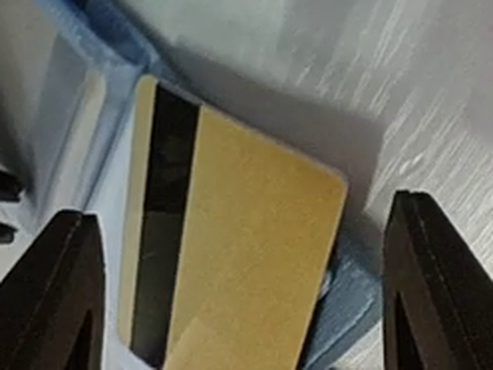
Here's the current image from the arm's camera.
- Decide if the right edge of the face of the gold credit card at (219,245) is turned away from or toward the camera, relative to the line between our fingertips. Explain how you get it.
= Normal (right, down, forward): [-0.63, 0.37, -0.68]
Line between the fingertips: [1.00, -0.02, 0.02]
Result: Toward the camera.
